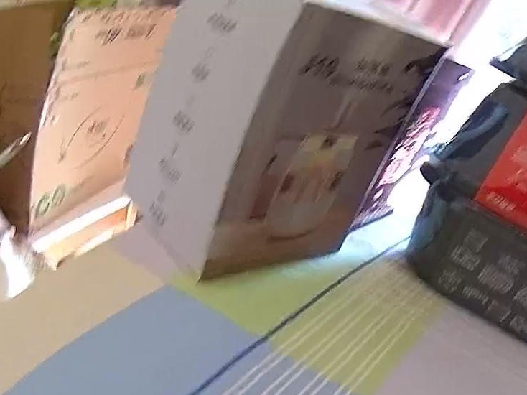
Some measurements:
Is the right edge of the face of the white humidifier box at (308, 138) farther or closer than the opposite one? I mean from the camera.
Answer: Farther
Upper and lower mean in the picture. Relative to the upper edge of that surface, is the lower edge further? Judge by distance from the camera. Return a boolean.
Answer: True
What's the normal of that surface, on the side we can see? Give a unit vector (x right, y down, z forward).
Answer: (0.55, 0.50, -0.67)
